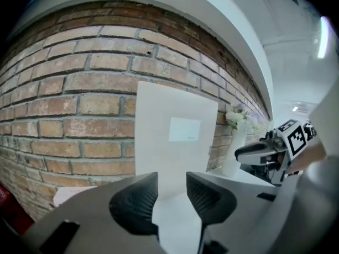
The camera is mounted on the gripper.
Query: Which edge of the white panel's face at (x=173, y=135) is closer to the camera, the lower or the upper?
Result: the upper edge
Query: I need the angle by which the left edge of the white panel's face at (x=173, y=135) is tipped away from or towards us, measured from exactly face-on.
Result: 28° towards us
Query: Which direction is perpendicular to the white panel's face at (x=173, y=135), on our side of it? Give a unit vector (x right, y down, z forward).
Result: (0.40, 0.15, -0.90)
